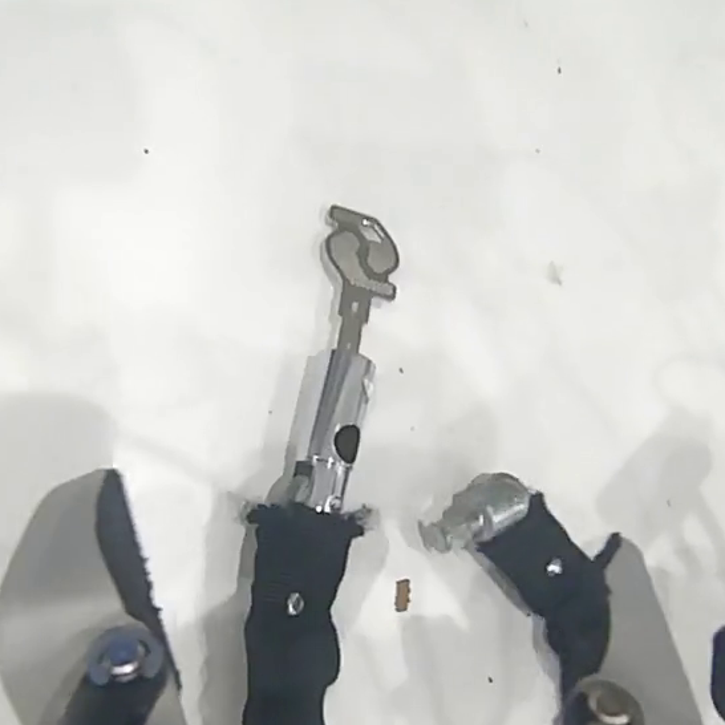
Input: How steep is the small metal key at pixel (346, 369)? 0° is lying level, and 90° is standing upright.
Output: 7°
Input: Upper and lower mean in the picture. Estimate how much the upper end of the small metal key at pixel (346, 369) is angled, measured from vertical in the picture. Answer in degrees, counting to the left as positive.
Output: -11
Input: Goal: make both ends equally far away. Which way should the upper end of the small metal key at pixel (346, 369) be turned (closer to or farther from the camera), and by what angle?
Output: turn it closer to the camera by 28°
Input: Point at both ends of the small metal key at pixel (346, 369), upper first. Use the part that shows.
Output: (377, 213) and (318, 510)
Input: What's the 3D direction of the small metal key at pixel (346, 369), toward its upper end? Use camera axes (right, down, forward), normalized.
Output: [0.17, -0.87, 0.45]
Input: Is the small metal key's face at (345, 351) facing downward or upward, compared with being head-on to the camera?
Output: upward
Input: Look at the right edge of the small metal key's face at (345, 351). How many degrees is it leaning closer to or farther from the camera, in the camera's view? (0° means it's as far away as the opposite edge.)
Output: farther from the camera by 28°
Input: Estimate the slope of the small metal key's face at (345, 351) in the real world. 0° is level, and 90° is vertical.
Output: 6°
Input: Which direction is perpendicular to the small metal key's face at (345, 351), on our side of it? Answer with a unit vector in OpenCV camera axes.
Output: [0.46, -0.33, -0.82]
